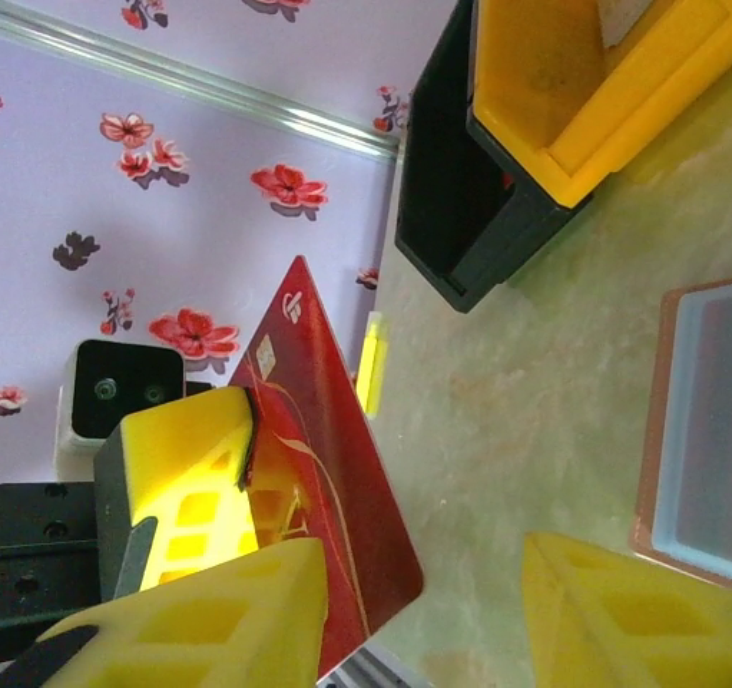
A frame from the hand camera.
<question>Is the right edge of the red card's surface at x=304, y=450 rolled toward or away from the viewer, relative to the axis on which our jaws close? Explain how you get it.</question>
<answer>Normal (right, down, forward): x=-0.84, y=-0.11, z=-0.53
Line between the fingertips: x=0.99, y=-0.03, z=-0.10
Result: Toward the viewer.</answer>
